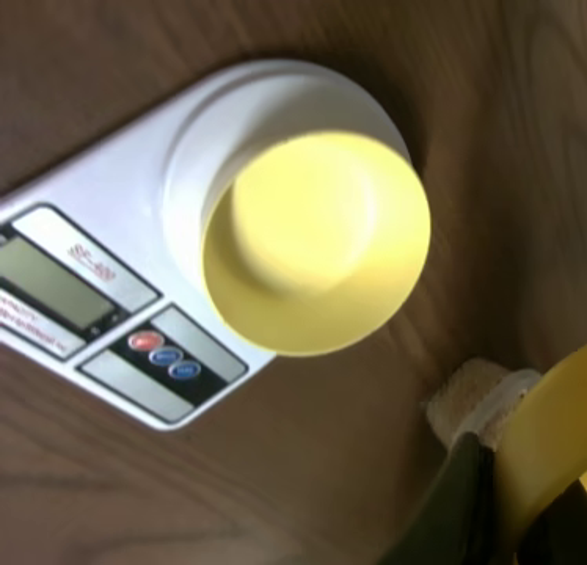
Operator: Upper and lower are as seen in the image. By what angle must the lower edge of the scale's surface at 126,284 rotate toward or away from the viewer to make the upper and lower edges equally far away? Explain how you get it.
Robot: Normal (right, down, forward): [0.28, 0.47, -0.84]
Result: turn it 28° toward the viewer
